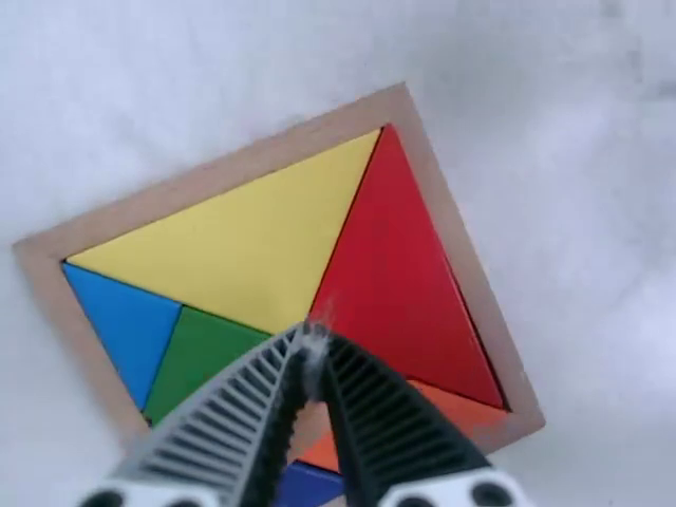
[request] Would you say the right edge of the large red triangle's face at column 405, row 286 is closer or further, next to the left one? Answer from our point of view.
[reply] Further
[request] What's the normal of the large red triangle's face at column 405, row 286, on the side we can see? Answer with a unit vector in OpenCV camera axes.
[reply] (0.13, 0.03, -0.99)
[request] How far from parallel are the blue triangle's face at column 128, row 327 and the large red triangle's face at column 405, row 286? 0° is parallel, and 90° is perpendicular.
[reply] 4°
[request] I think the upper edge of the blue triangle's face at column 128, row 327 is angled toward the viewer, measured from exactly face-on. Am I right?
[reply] Yes
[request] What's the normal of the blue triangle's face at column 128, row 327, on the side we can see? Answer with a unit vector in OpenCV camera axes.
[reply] (0.08, 0.08, -0.99)
